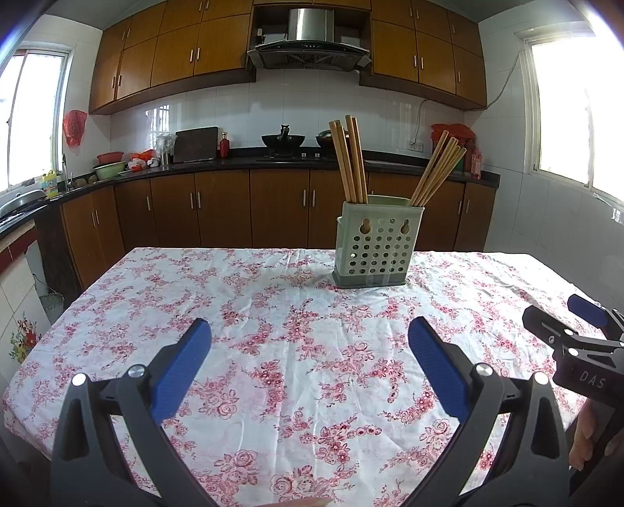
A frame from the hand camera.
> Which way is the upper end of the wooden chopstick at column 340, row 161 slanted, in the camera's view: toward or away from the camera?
toward the camera
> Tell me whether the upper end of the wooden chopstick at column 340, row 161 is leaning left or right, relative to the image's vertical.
left
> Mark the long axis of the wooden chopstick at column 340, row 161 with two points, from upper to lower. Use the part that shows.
column 331, row 121 and column 349, row 202
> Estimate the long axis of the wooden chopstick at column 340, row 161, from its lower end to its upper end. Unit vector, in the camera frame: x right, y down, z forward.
(-0.25, -0.64, -0.73)
